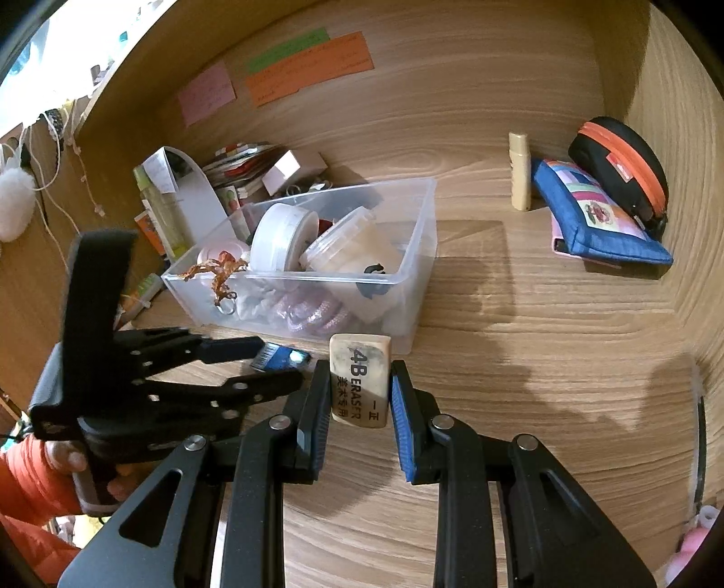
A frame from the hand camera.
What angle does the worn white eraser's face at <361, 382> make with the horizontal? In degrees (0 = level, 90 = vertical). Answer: 53°
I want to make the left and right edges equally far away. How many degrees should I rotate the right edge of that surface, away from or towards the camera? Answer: turn it 11° away from the camera
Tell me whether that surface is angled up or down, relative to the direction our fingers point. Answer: up
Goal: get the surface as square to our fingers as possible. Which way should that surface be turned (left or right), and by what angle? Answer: turn it 12° right
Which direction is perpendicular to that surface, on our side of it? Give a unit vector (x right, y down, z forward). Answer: (-0.18, 0.05, -0.98)
